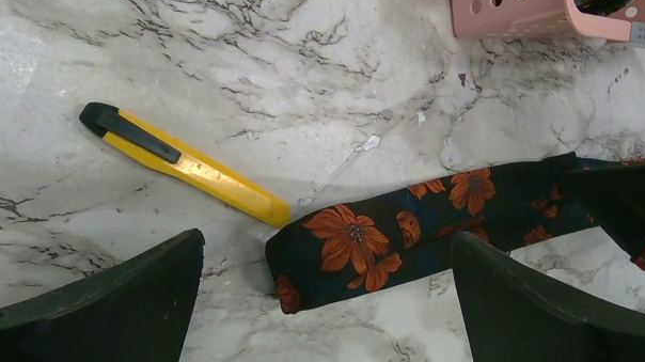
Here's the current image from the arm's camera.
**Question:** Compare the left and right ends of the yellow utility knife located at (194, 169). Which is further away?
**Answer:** the right end

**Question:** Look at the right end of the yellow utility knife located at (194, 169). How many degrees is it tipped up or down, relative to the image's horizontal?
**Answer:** down by 28°

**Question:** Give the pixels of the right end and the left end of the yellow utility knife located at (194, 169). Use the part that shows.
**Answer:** (290, 220) and (83, 109)

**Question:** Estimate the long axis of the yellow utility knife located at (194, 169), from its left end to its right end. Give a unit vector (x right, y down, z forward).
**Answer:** [0.72, 0.46, 0.52]

